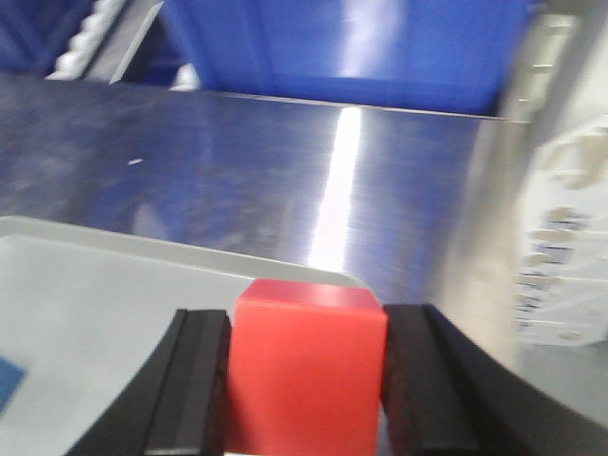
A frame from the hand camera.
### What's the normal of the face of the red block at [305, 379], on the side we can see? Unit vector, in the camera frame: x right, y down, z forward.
x=0.07, y=0.17, z=-0.98

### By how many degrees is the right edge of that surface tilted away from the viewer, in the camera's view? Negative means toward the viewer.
4

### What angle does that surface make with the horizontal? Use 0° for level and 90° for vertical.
48 degrees

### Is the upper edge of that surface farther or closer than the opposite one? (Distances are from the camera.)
closer

